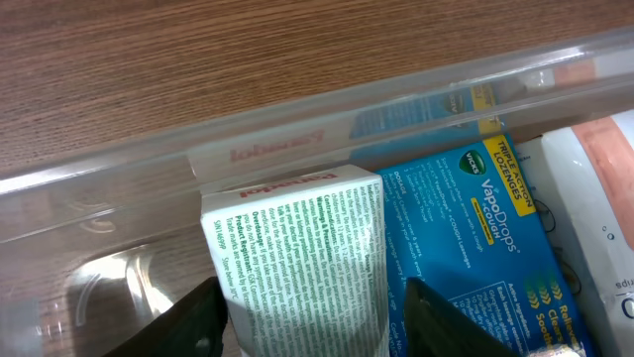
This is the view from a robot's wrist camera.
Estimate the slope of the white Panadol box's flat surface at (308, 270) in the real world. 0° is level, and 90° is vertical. 19 deg
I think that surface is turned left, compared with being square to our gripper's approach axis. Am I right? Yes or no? no
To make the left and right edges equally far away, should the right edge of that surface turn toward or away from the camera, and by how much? turn it toward the camera by 13 deg
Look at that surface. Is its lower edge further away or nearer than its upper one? further away
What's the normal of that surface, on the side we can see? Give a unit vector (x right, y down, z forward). x=0.23, y=0.14, z=-0.96
